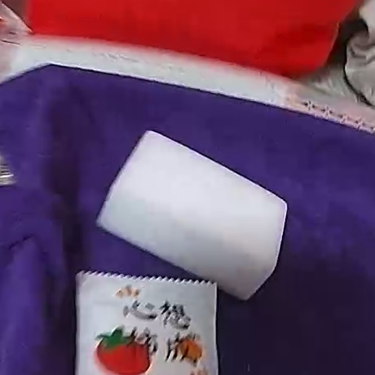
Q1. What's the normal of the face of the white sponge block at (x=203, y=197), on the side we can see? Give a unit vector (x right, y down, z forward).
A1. [0.35, -0.59, -0.73]

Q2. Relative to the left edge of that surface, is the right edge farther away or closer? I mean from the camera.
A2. farther away

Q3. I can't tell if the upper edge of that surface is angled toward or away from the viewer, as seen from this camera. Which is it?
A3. away

